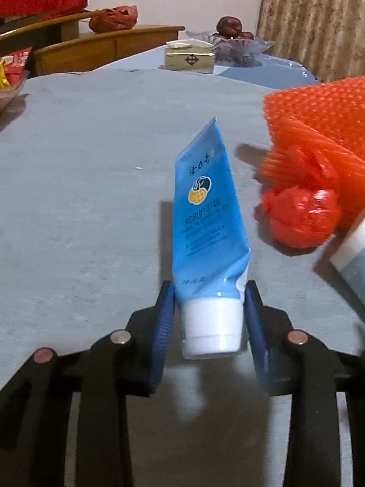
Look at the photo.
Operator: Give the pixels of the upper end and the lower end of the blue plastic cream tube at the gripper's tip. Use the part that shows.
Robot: x=200, y=119 and x=214, y=357
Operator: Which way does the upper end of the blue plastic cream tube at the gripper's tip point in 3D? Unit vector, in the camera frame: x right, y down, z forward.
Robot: (0.00, -0.85, 0.53)
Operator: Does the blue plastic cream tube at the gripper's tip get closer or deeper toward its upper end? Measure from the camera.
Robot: Deeper
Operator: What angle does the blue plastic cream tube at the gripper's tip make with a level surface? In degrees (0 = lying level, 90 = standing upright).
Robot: 7°
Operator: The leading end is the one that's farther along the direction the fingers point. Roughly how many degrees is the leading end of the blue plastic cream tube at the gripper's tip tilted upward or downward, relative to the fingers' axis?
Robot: Up by 39°
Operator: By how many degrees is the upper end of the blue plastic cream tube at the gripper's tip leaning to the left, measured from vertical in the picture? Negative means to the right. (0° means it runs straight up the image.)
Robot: 3
